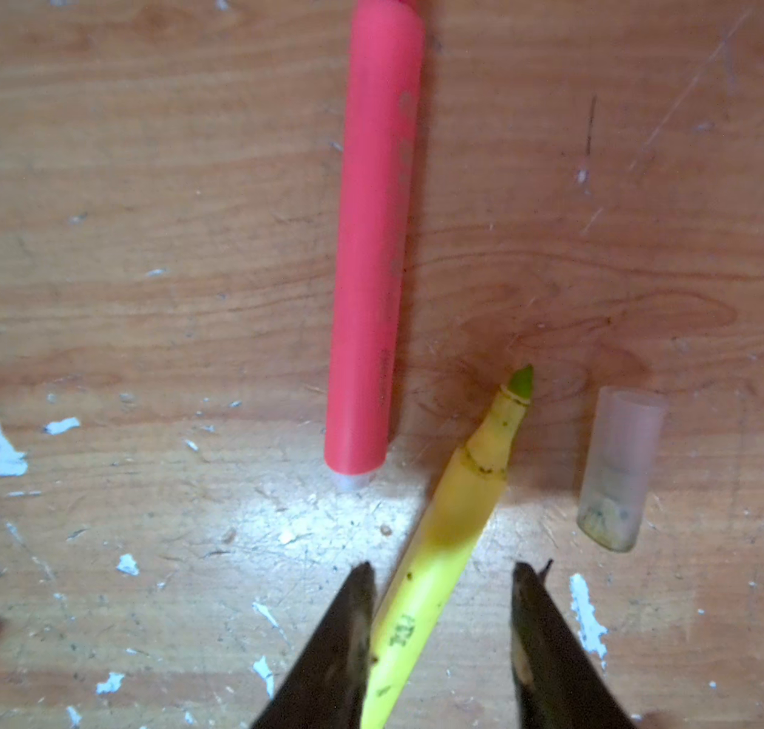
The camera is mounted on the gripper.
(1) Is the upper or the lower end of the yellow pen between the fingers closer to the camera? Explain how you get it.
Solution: Ends: upper (528,365); lower (356,724)
Axis, lower to upper (right, down, forward): x=0.42, y=-0.89, z=-0.18
Result: Upper
